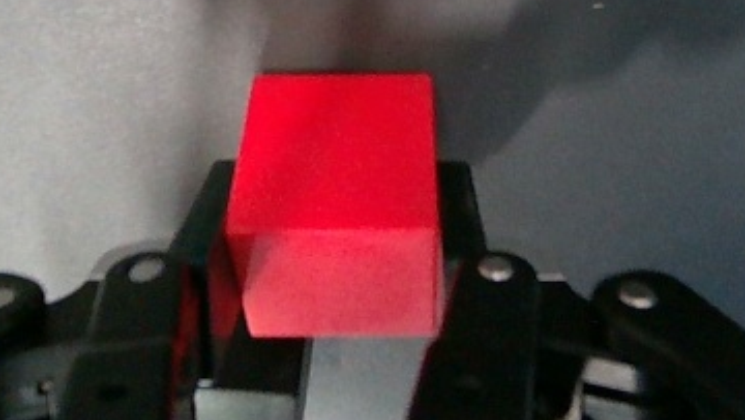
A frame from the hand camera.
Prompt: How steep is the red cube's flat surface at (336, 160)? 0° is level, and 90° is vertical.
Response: 85°.

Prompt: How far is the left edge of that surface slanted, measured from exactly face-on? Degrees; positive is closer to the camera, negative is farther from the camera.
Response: -4

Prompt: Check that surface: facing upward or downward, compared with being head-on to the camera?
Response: Upward.

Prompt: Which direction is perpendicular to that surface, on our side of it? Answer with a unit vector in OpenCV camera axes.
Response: (-0.03, -0.59, -0.80)

